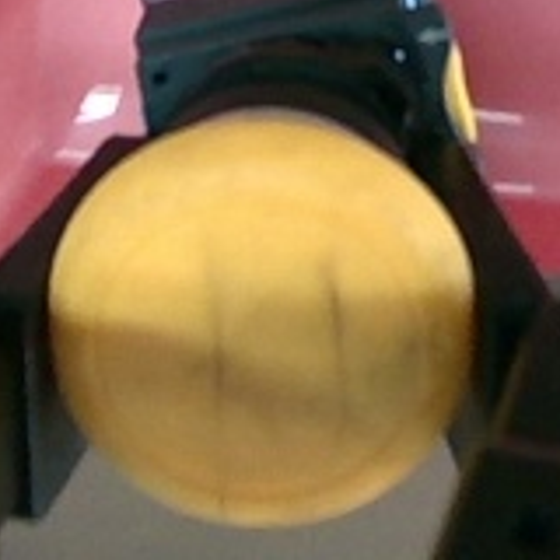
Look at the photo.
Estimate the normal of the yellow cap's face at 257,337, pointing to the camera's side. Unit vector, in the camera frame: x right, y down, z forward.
x=-0.10, y=0.44, z=-0.89
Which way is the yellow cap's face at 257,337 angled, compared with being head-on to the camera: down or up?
down
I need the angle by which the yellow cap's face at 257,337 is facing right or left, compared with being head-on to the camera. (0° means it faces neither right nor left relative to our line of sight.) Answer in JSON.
{"direction": "left", "degrees": 7}
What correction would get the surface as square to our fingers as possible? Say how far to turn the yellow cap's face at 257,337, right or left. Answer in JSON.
{"turn": "right", "degrees": 2}
